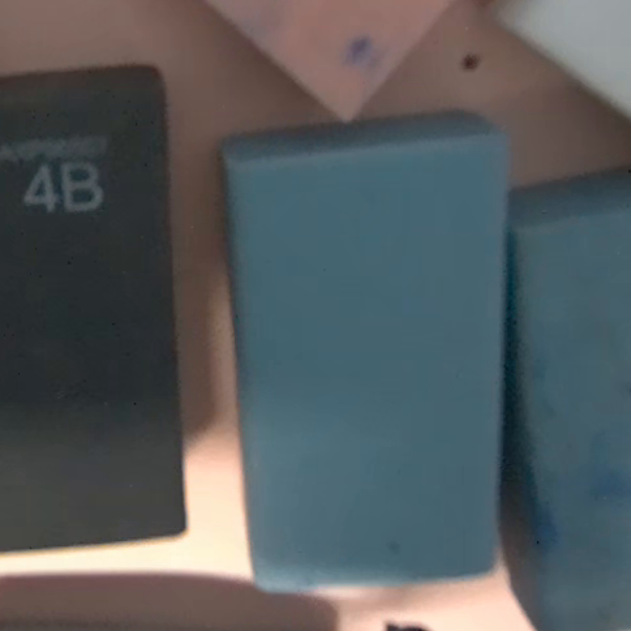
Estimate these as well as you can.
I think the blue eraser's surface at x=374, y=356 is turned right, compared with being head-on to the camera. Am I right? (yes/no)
Yes

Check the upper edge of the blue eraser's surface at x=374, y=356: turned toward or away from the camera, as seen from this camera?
Toward

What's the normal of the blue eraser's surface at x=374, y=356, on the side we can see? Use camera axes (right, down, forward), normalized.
(0.24, 0.47, -0.85)

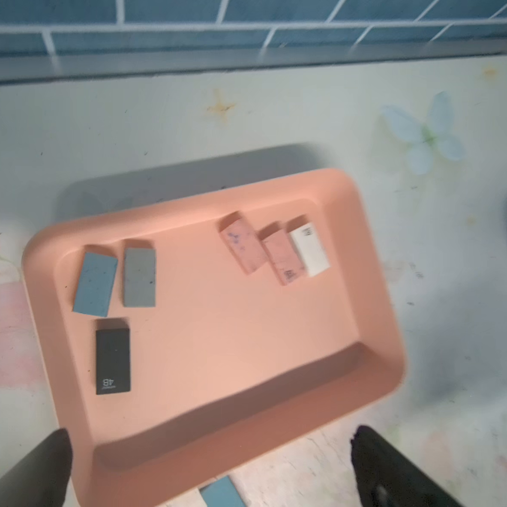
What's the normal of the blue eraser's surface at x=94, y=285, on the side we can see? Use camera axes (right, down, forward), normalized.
(0.37, -0.20, -0.91)

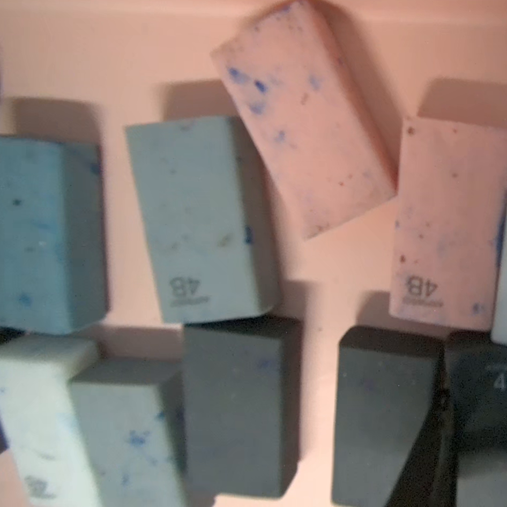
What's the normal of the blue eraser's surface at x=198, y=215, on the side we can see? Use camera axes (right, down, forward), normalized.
(-0.57, 0.23, -0.79)

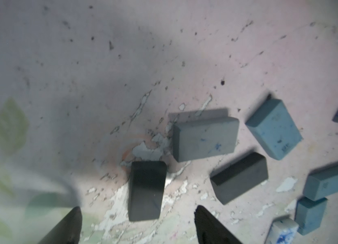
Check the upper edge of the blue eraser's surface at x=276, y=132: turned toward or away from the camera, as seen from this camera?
Toward

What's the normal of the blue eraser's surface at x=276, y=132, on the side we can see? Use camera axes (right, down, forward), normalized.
(0.36, 0.28, -0.89)

